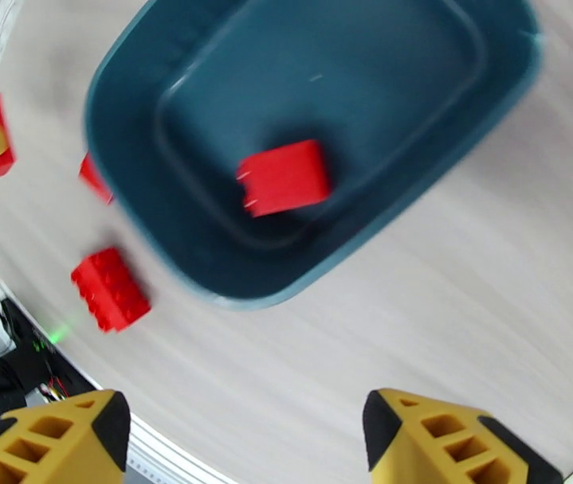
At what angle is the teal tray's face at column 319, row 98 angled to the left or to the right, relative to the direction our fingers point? To the left by 20 degrees.
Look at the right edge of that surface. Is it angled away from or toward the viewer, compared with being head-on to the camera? Toward the viewer.
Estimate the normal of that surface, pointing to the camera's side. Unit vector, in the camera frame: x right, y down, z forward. x=-0.25, y=0.24, z=-0.94
